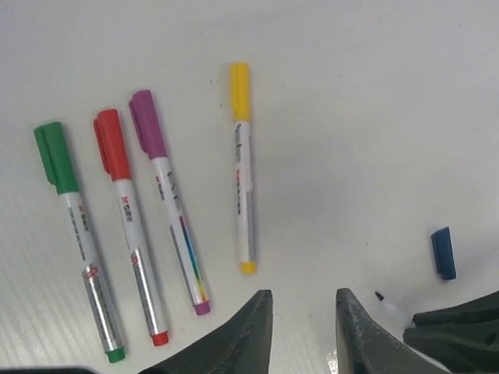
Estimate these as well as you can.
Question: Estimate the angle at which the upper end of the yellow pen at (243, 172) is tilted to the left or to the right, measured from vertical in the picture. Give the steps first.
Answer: Ends: upper (239, 63); lower (248, 274)
Result: Left by 2 degrees

